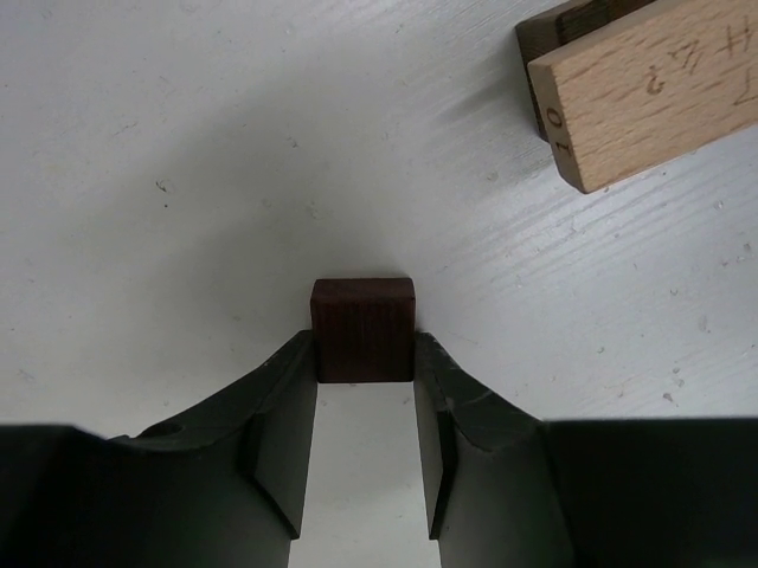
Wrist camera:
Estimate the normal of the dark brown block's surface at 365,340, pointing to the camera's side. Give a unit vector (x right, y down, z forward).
x=0.01, y=0.41, z=-0.91
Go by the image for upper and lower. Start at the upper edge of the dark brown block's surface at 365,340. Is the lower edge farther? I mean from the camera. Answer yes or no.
yes
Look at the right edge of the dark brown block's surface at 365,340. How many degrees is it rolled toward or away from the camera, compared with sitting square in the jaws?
away from the camera by 1°
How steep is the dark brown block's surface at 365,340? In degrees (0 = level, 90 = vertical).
2°
